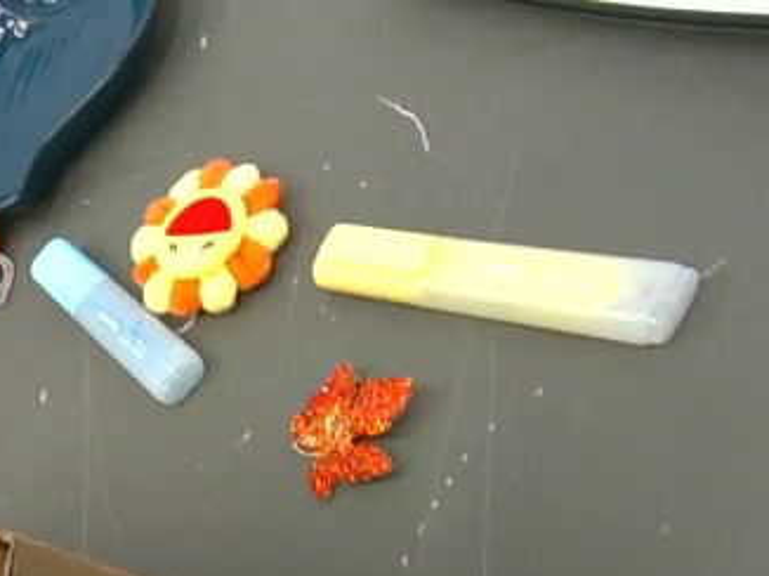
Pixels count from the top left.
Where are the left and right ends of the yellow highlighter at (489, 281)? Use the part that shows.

(316, 254) and (686, 312)

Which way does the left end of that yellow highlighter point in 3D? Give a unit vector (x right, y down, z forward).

[-0.85, -0.19, 0.49]

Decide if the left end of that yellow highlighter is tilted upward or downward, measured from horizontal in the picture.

up

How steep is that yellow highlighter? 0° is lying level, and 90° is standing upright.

3°

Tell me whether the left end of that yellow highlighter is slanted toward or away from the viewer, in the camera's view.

away

